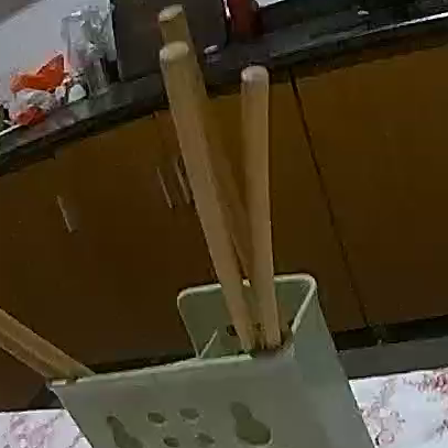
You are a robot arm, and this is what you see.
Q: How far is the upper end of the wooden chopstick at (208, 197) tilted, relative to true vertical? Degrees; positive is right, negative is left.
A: 4
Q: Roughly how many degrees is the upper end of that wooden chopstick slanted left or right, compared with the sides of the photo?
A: Left by 13°
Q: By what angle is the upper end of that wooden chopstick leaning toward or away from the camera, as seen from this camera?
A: Toward the camera by 47°
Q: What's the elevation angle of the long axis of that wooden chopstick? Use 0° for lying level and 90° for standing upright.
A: 59°
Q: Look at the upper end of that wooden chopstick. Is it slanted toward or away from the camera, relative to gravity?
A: Toward the camera
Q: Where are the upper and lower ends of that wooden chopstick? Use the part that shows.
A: (177, 42) and (251, 350)
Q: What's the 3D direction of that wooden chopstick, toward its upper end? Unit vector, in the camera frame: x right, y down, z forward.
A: x=-0.17, y=-0.66, z=-0.73
